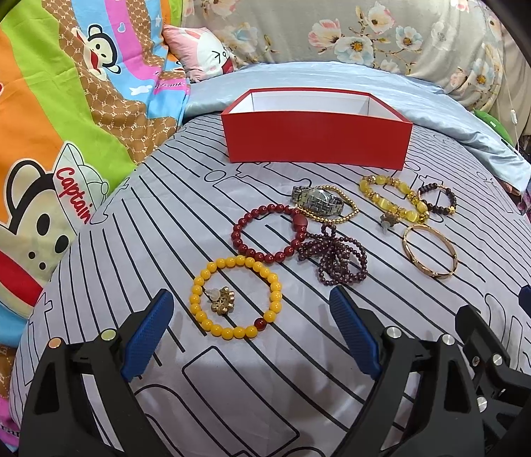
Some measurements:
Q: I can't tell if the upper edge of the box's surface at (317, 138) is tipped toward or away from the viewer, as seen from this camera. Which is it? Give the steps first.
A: Normal (right, down, forward): (-0.14, 0.74, -0.66)
Result: toward
